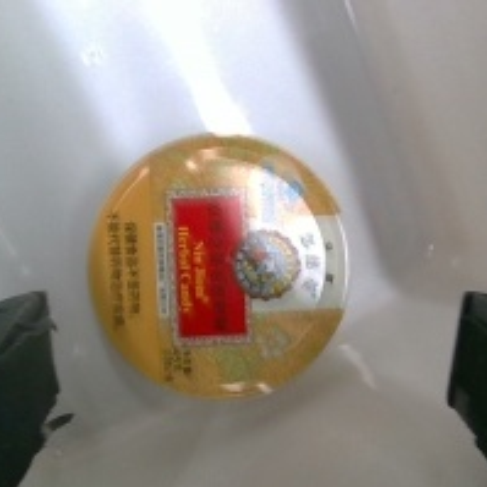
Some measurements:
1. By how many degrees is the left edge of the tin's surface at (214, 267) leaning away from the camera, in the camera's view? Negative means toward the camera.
-4
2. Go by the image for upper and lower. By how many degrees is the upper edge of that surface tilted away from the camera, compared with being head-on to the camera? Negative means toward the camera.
-8
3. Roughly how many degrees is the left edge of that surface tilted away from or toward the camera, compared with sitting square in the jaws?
3 degrees toward the camera
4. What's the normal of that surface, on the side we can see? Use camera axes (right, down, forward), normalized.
[0.12, 0.10, -0.99]
